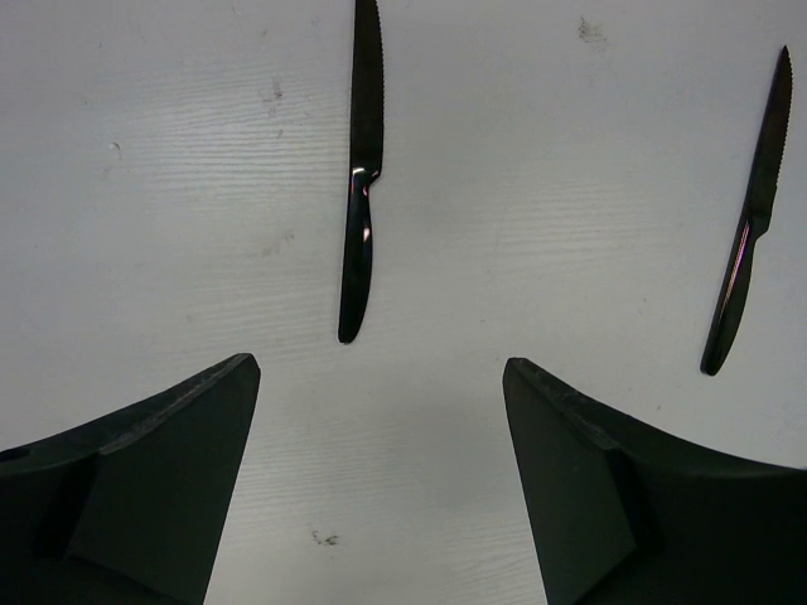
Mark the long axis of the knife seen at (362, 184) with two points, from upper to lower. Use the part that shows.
(374, 0) and (352, 343)
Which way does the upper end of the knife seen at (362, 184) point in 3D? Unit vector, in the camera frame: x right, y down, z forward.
x=0.07, y=-1.00, z=-0.06
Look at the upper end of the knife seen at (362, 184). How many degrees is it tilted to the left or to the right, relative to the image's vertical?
4 deg right
